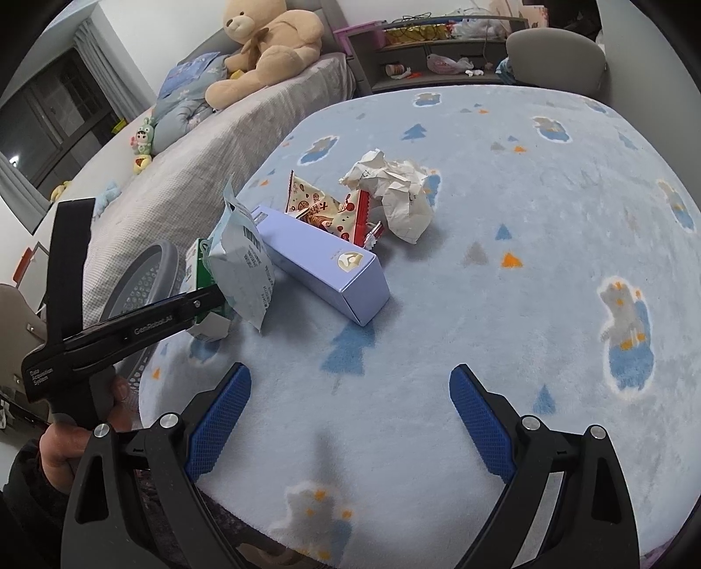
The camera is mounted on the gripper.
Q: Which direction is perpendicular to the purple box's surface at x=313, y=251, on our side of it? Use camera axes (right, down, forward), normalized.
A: x=-0.33, y=-0.56, z=-0.76
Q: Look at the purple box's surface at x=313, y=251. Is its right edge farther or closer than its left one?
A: closer
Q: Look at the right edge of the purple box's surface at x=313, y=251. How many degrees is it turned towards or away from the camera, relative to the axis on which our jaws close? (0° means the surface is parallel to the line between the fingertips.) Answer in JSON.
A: {"direction": "towards", "degrees": 20}
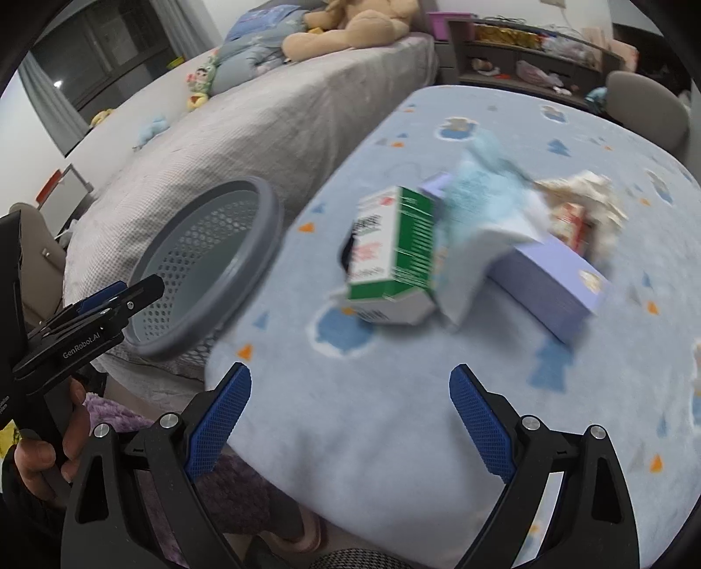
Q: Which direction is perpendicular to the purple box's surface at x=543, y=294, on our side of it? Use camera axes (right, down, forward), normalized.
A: x=-0.81, y=0.57, z=-0.17
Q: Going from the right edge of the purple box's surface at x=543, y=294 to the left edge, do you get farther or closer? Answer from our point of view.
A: farther
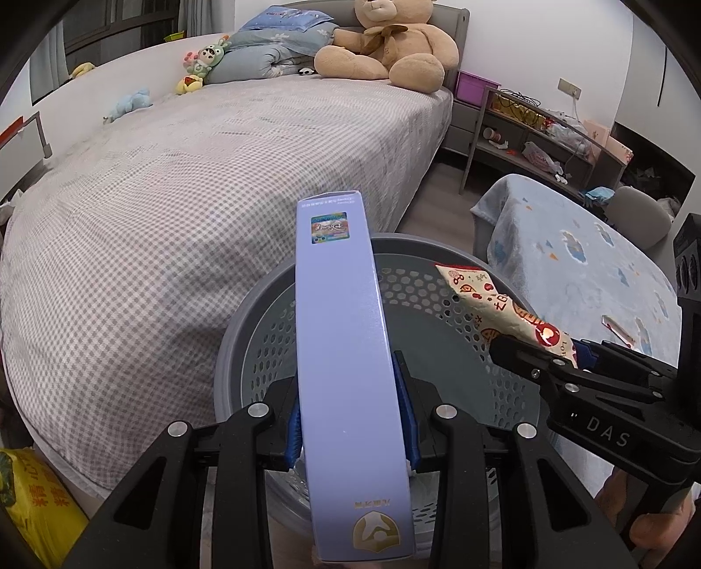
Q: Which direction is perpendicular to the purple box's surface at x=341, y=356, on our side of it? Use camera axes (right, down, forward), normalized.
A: x=-0.07, y=-0.49, z=-0.87
